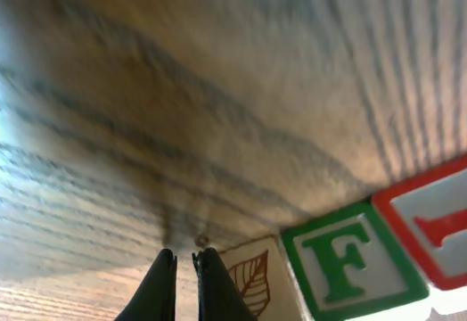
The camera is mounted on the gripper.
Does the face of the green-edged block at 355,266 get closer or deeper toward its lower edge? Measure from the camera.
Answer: Closer.
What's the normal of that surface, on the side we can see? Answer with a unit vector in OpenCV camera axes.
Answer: x=-0.41, y=-0.54, z=-0.74
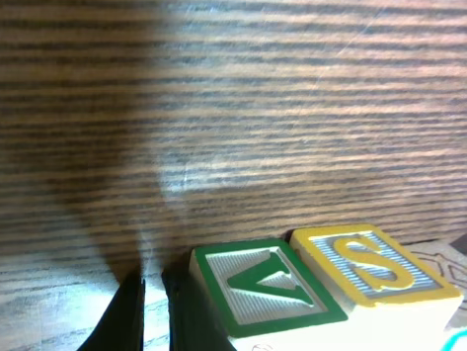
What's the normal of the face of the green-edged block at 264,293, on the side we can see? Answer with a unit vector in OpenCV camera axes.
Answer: x=0.20, y=-0.81, z=-0.56
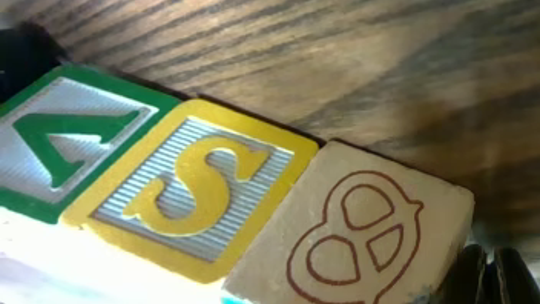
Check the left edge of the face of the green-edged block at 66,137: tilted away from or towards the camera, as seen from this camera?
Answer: Away.
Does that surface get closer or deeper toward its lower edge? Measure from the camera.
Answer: Closer.
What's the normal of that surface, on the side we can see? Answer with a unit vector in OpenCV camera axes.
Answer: x=-0.28, y=-0.52, z=-0.81
